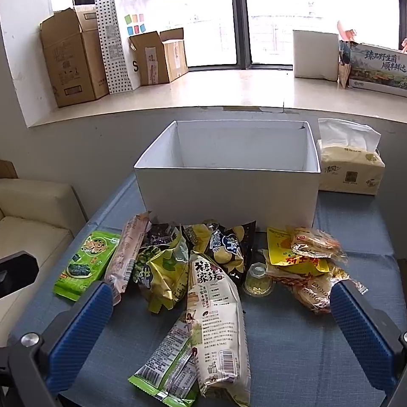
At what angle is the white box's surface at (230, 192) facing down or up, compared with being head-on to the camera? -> Down by 36 degrees
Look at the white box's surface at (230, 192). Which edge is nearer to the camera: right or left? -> Right
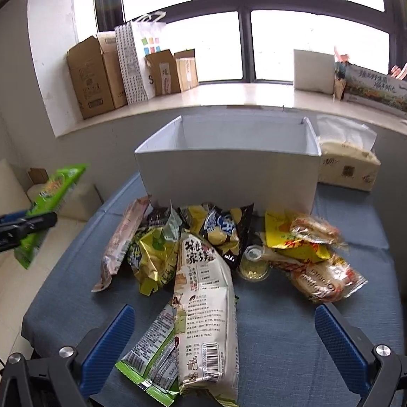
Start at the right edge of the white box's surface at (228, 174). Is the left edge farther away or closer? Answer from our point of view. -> Farther away
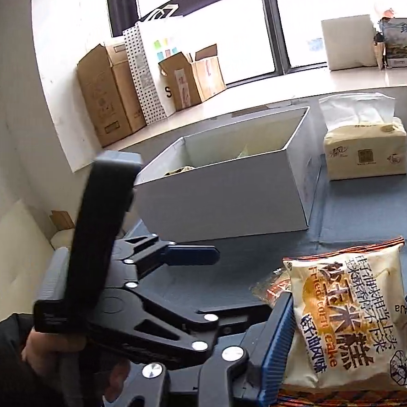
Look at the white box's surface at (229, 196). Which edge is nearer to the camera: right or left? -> Right
